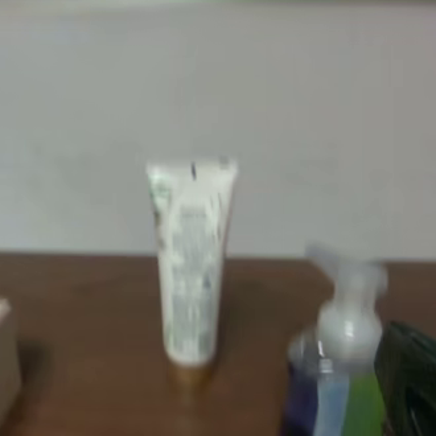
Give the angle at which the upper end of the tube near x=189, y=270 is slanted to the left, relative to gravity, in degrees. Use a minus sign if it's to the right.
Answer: 2
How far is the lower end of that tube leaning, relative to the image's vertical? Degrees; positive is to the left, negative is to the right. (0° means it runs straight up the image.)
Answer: -1
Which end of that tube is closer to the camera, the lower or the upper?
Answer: upper
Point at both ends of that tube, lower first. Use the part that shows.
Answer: x=190, y=389 and x=188, y=160
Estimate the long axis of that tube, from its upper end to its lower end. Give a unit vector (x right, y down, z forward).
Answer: x=-0.01, y=0.95, z=0.30
